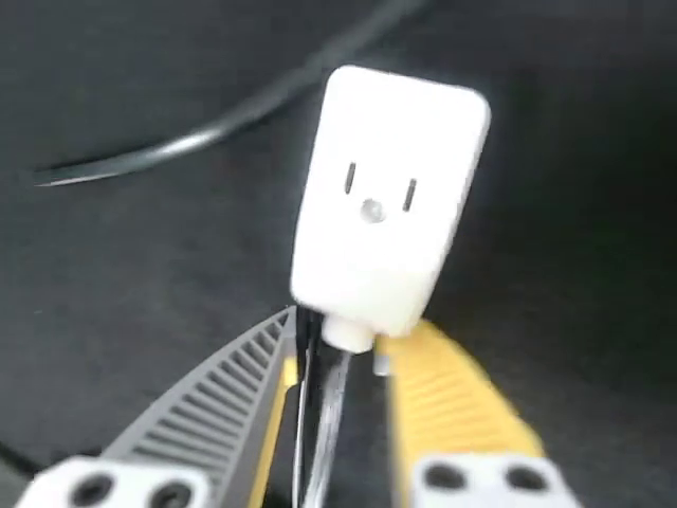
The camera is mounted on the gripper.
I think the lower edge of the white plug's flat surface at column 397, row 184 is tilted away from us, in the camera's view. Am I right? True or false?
True
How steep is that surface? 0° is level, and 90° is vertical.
2°
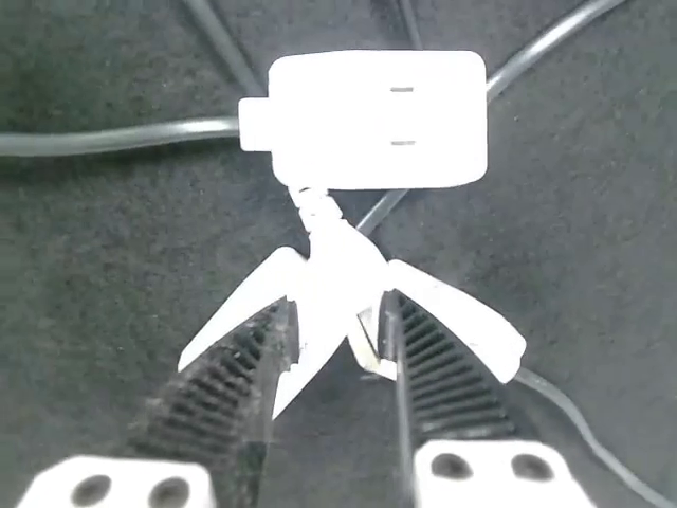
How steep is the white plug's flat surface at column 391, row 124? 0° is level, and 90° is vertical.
4°
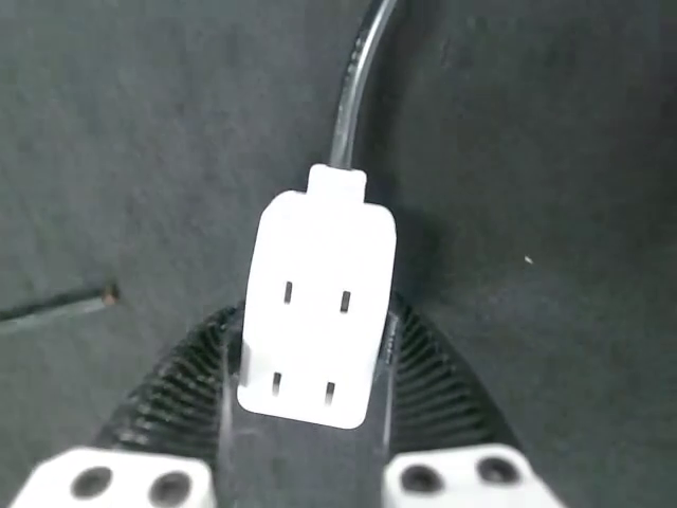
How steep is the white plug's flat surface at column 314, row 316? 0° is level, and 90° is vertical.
13°
